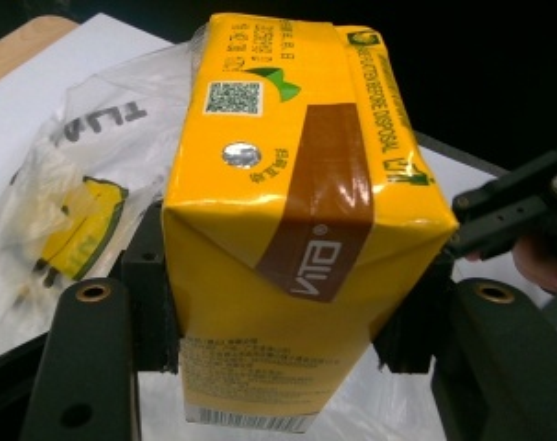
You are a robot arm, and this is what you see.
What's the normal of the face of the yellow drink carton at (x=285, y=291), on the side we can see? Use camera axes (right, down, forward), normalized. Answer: (0.01, 0.72, -0.69)
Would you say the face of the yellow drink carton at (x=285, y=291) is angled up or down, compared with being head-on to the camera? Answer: Down
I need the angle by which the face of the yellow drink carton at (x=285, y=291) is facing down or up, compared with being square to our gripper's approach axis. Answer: Down by 29 deg
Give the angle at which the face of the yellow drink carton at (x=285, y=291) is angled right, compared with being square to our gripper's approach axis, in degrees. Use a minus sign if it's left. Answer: -5
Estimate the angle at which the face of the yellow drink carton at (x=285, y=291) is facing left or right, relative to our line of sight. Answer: Right by 2 deg
